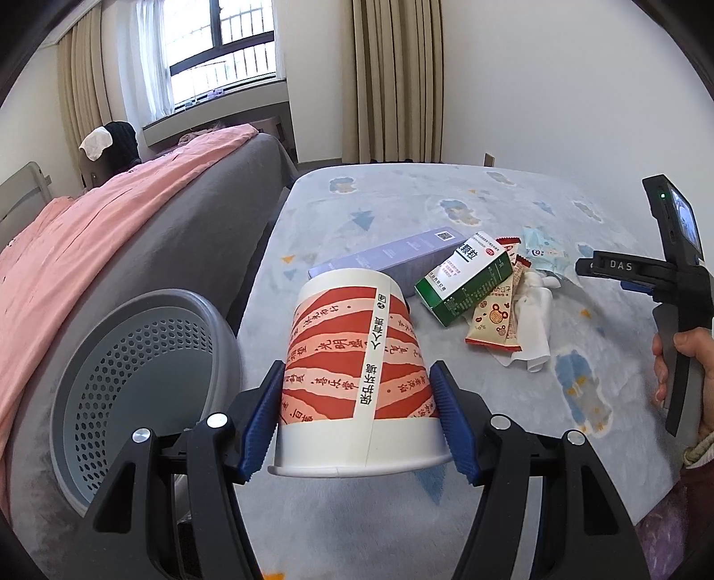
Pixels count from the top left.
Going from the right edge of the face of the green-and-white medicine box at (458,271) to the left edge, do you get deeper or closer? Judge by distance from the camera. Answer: Deeper.
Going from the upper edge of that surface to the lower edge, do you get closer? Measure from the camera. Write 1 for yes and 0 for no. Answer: 1
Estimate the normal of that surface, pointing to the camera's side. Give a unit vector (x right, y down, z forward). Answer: (-0.61, -0.55, -0.56)
